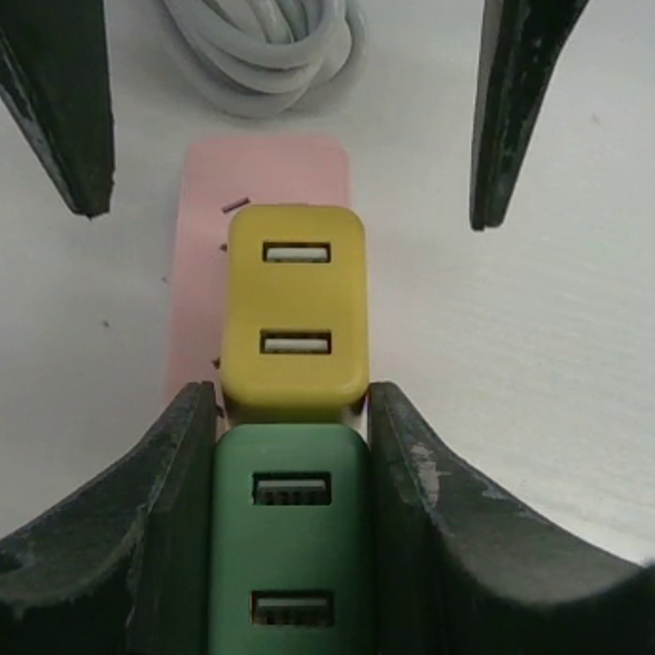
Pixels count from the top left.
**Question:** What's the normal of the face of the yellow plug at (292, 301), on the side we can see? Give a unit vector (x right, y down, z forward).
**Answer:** [0.02, -0.43, -0.90]

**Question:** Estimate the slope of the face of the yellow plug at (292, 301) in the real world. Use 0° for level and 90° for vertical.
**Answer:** 0 degrees.

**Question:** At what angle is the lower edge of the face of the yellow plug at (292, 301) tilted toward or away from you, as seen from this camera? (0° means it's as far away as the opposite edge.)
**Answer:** Toward me by 27 degrees.

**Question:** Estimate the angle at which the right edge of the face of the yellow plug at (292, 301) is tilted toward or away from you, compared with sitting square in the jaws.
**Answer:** 0 degrees.

